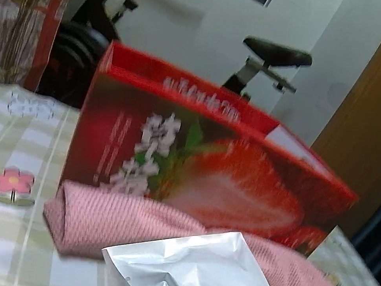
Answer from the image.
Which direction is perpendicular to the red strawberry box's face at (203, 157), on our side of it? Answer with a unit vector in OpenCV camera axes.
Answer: (0.19, 0.40, -0.90)
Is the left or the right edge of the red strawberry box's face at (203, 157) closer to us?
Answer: the left edge
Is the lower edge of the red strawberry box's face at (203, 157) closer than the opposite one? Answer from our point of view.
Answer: no
